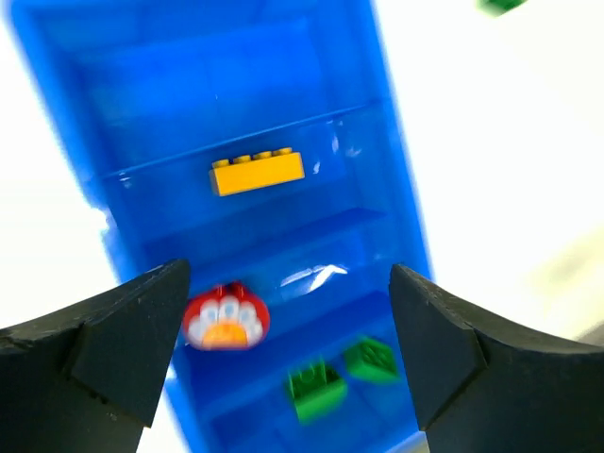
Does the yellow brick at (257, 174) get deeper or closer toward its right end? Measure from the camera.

Deeper.

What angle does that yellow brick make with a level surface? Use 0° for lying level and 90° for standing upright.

1 deg.

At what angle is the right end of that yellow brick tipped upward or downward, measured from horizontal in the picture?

Upward by 12 deg.

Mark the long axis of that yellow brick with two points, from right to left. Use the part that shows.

(302, 164) and (211, 184)

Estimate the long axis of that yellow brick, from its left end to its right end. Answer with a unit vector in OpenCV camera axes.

x=0.91, y=-0.25, z=0.33

